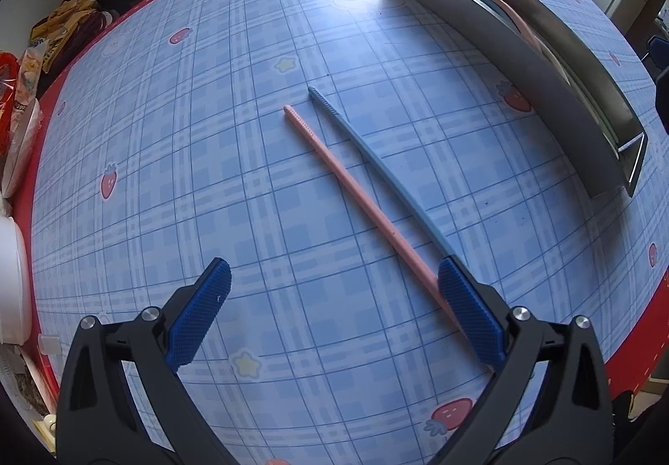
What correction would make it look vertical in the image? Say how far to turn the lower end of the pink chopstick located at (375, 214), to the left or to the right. Turn it 39 degrees left
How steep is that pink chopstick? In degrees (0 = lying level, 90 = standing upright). 0 degrees
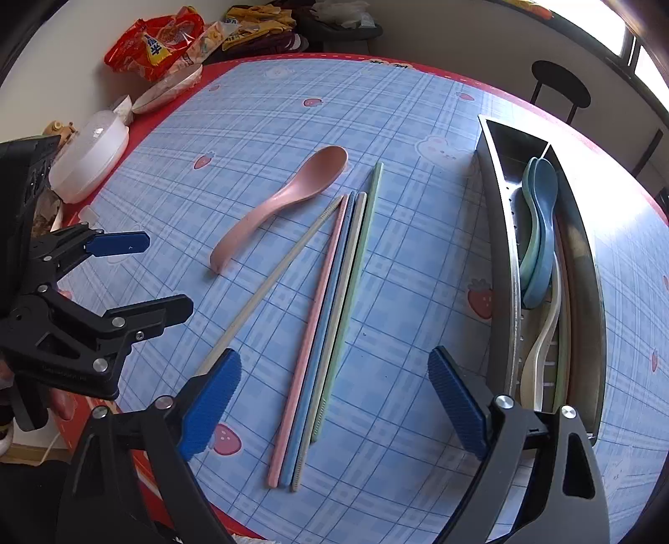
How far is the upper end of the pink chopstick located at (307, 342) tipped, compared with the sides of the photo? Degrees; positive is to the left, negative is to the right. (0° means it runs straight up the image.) -14
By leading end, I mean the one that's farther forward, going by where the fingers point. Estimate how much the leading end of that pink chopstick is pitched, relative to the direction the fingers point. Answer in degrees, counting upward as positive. 53
